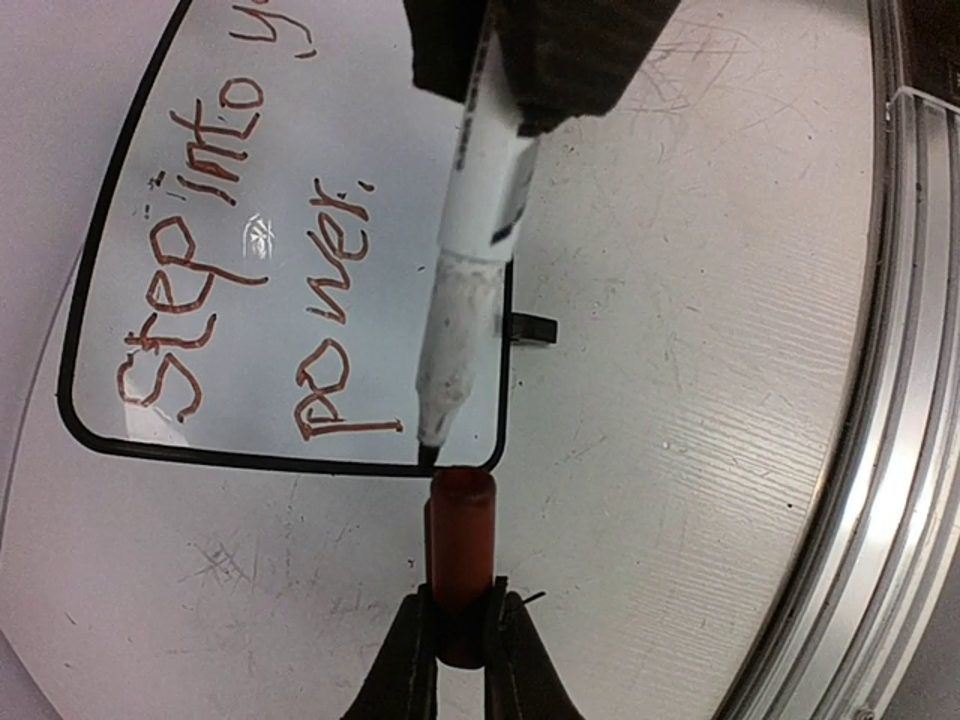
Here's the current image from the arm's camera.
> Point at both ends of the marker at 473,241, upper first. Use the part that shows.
515,15 and 434,468
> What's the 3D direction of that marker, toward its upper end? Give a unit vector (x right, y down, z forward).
x=0.18, y=-0.88, z=-0.45
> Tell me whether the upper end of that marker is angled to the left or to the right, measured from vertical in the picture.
Right
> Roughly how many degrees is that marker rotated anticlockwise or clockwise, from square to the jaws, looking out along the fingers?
Clockwise by 10 deg
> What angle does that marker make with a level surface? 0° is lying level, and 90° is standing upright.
34 deg
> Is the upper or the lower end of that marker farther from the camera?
Lower
